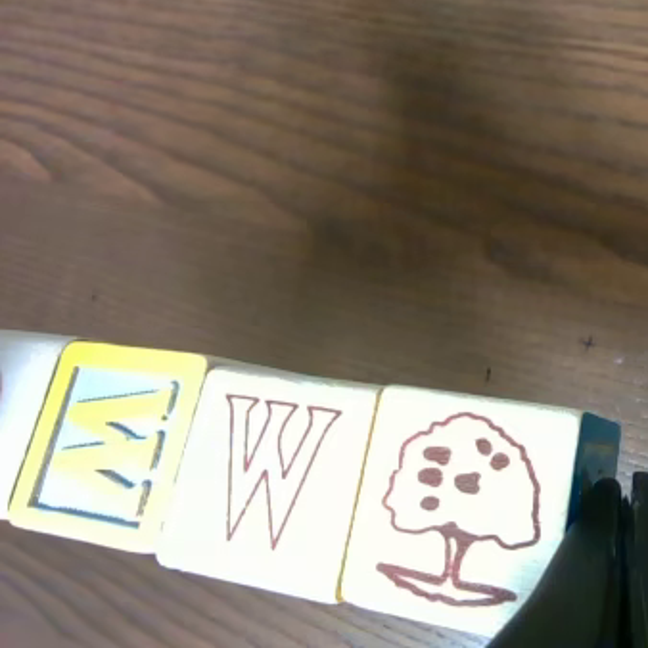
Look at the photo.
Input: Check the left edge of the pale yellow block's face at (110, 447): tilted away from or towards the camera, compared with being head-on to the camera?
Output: away
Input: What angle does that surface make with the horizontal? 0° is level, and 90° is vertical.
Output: 3°
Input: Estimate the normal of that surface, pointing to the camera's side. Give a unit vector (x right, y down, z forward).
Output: (-0.61, -0.20, -0.77)
